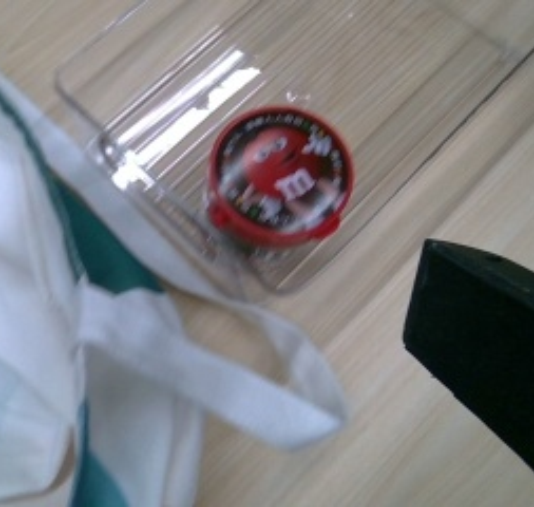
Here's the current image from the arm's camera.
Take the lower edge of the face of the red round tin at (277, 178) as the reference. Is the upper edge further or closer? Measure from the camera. further
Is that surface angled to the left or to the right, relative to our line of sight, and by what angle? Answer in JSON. {"direction": "right", "degrees": 2}
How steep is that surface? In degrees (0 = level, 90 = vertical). 11 degrees
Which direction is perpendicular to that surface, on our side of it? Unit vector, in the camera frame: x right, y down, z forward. [0.01, -0.20, -0.98]
